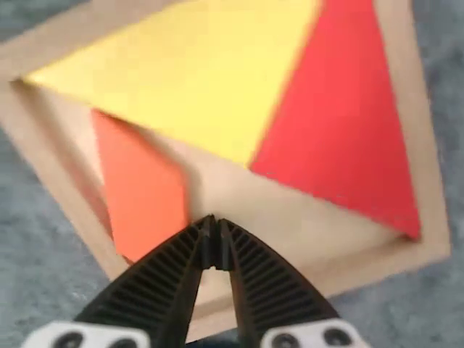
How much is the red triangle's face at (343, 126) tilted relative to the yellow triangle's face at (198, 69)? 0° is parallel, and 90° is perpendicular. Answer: 2 degrees
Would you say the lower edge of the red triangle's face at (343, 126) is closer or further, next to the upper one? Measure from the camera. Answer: further
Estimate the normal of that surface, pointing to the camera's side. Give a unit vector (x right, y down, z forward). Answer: (0.03, 0.35, -0.93)
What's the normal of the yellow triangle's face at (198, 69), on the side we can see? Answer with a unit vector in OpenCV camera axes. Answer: (0.01, 0.38, -0.92)
